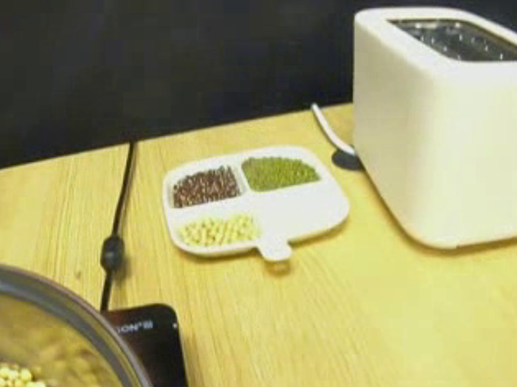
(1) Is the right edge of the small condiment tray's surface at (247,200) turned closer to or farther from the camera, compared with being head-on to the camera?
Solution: closer to the camera
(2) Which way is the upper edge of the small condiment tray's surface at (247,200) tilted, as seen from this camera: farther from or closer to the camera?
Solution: farther from the camera
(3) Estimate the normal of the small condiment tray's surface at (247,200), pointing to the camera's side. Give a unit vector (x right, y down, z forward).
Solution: x=-0.12, y=-0.81, z=-0.57
